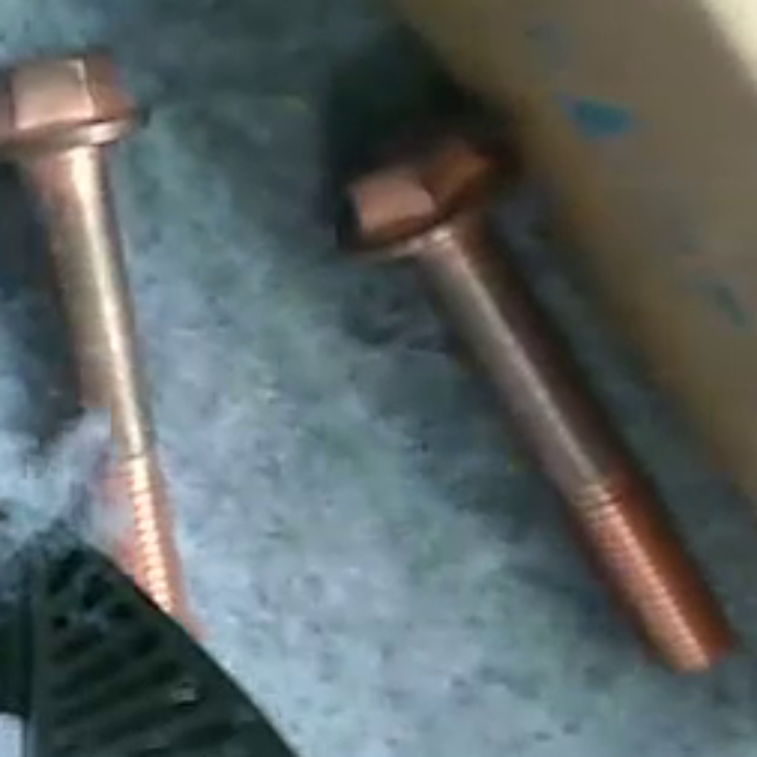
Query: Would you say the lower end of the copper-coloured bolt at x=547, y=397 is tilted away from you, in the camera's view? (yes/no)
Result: Yes.
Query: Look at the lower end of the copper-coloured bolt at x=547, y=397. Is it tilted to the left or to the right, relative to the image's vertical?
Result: Right.
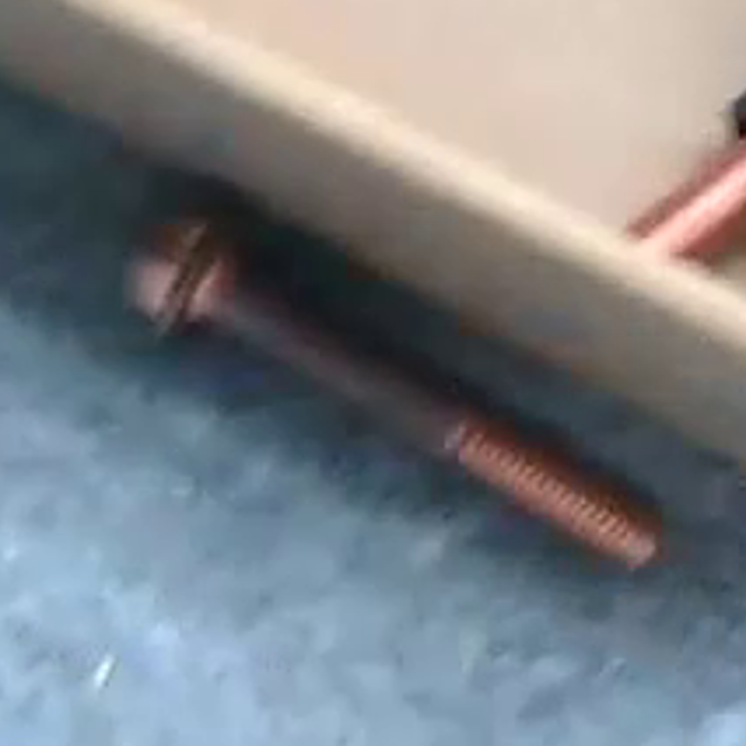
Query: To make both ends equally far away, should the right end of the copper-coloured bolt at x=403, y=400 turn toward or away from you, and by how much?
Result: Turn it away from me by 2 degrees.
